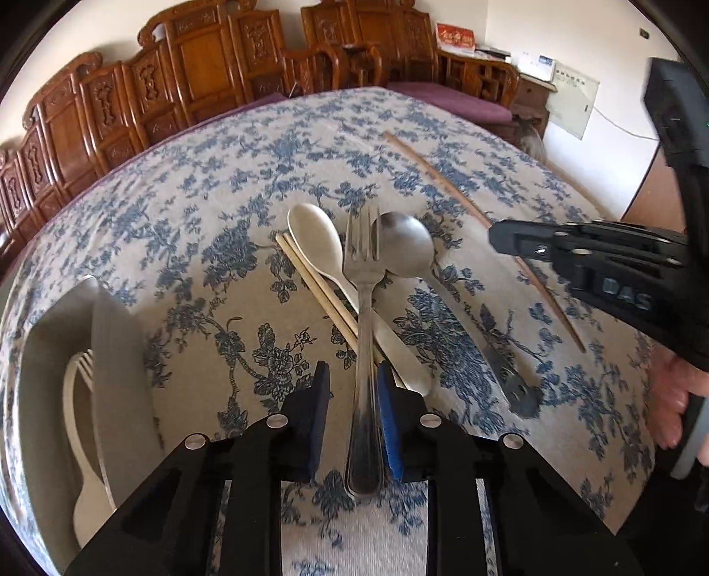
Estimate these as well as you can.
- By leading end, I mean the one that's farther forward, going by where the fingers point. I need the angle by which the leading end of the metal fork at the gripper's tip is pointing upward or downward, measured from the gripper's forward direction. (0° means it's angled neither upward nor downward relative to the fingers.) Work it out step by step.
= Ends: upper (363, 208); lower (365, 499)
Axis, lower to upper (right, down, forward): (0.01, -0.79, 0.61)
Fingers: (-0.01, -0.22, 0.98)
Result: 40° up
